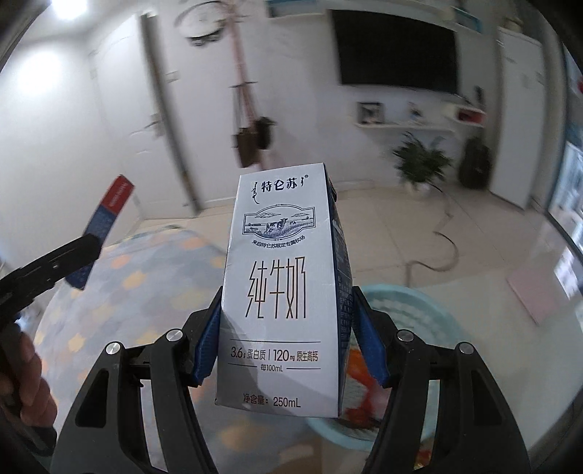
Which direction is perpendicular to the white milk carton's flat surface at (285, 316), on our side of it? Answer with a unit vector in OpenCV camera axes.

(-0.19, -0.48, -0.85)

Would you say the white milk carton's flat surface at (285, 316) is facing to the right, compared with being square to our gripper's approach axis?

No

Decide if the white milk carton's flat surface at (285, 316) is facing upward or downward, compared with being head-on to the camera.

Up

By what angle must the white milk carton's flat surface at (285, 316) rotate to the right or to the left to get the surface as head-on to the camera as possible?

Turn it right by 13 degrees

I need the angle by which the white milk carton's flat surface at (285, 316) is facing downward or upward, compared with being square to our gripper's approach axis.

Up by 44 degrees

